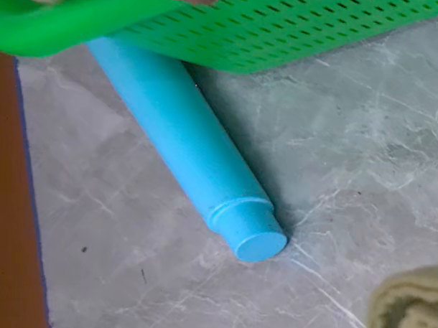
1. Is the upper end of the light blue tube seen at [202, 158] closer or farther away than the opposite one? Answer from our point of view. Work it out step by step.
Ends: upper [118, 34]; lower [269, 258]
Axis, lower to upper (right, down, forward): [-0.36, -0.72, 0.59]
Result: Farther away
